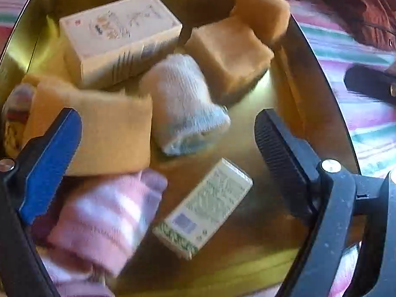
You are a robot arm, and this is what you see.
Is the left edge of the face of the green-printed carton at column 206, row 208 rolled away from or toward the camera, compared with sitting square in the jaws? Toward the camera
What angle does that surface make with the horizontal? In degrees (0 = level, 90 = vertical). 2 degrees
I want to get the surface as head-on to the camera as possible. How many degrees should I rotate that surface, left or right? Turn it 18 degrees left
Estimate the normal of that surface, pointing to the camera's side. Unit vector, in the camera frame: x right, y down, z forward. x=0.27, y=-0.30, z=-0.92
